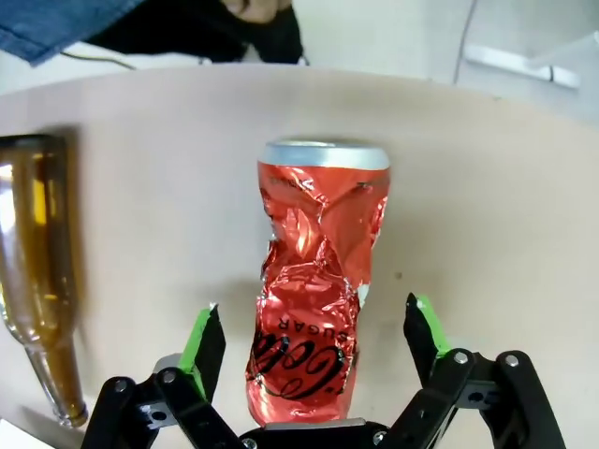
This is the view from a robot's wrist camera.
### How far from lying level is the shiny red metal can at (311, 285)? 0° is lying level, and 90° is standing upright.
0°.

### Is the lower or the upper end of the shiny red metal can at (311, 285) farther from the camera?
Lower.

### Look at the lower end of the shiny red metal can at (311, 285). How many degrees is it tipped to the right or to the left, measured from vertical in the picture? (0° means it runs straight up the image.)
Left by 8°.

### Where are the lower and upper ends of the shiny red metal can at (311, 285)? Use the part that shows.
(289, 428) and (330, 141)

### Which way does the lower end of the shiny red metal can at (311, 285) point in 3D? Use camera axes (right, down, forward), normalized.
[-0.12, 0.97, 0.20]

